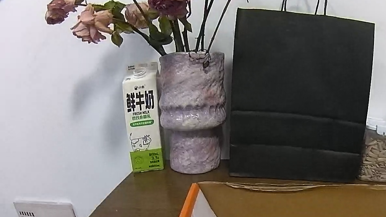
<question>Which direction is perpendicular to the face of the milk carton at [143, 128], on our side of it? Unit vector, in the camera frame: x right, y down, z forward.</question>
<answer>x=-0.01, y=0.12, z=-0.99</answer>
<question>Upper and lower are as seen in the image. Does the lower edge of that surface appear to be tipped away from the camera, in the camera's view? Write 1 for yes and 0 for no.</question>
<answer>1</answer>
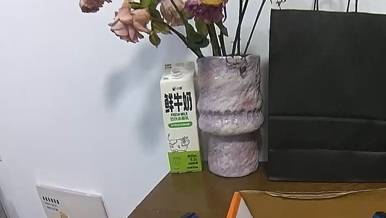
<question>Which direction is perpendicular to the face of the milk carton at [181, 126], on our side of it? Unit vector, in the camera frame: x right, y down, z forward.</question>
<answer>x=-0.14, y=0.17, z=-0.98</answer>
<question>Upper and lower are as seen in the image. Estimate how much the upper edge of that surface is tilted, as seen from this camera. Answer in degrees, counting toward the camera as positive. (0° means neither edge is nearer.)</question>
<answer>14</answer>
